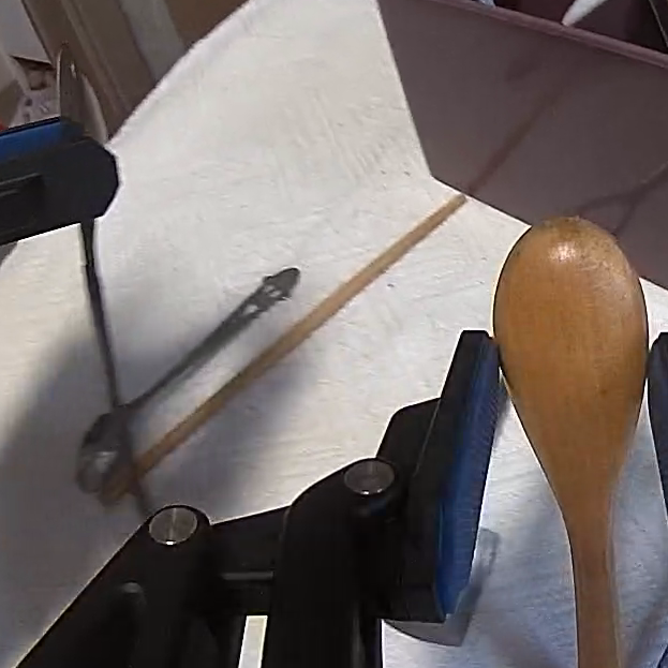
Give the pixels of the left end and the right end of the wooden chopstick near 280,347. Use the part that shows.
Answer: 102,500 and 465,195
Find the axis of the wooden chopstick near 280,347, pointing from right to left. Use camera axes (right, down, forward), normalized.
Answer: (-0.76, 0.64, -0.12)
